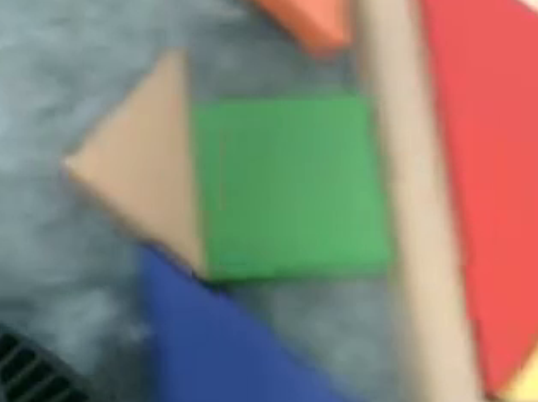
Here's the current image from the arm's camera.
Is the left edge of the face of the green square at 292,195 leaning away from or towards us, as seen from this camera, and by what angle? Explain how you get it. Normal (right, down, forward): [0.30, -0.26, -0.92]
Result: 20 deg towards us.
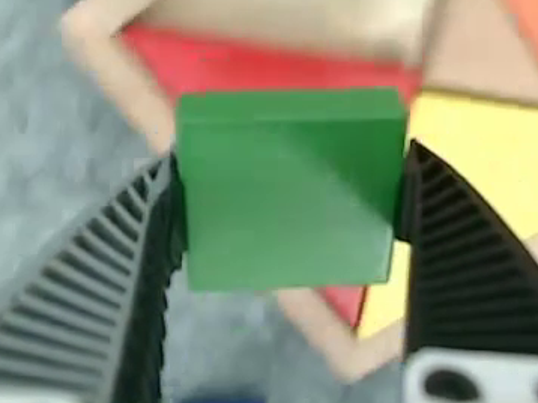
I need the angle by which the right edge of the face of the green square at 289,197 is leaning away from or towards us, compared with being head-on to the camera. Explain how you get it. Normal (right, down, forward): [0.03, 0.57, -0.82]
Result: 4 deg away from us.
